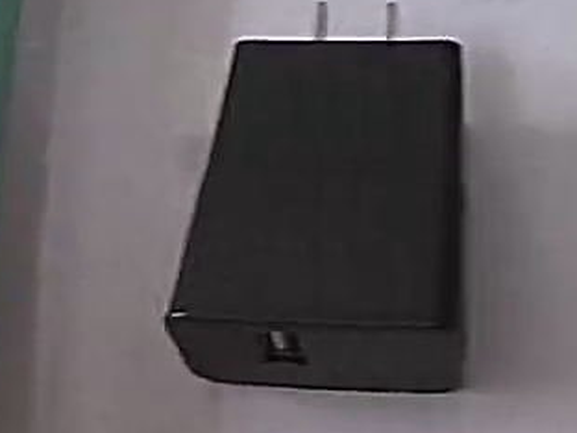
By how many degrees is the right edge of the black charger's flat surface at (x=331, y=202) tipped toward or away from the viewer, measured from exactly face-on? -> 4 degrees toward the viewer
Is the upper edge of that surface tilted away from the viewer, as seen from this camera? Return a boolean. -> true
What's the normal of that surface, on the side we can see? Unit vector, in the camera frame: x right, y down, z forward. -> (-0.09, -0.44, -0.89)
